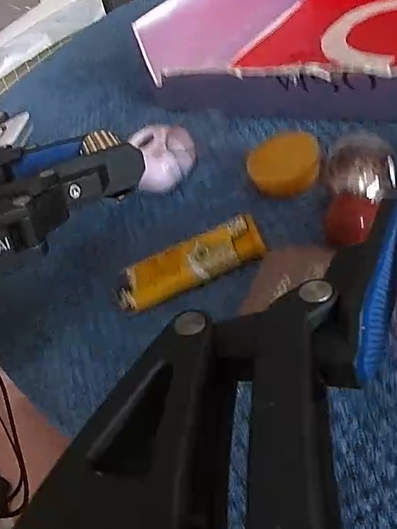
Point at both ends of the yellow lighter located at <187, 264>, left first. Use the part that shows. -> <116, 297> and <258, 231>
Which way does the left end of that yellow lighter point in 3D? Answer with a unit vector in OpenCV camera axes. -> [-0.87, 0.42, 0.25]
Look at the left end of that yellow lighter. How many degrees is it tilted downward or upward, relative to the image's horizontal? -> down by 25°
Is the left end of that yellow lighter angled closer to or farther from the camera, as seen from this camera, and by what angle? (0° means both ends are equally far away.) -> farther by 16°
